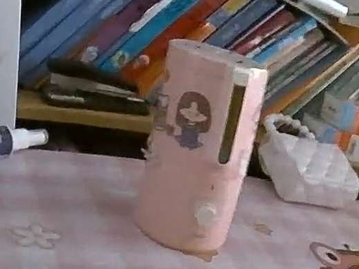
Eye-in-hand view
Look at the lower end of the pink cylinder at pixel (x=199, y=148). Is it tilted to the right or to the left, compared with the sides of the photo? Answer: left
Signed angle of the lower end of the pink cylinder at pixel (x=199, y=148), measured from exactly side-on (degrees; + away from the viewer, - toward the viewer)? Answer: 17
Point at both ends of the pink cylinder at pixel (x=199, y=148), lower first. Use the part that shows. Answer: (x=174, y=248) and (x=217, y=47)
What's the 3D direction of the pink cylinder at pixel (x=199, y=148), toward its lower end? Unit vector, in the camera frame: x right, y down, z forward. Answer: (-0.22, 0.94, 0.27)
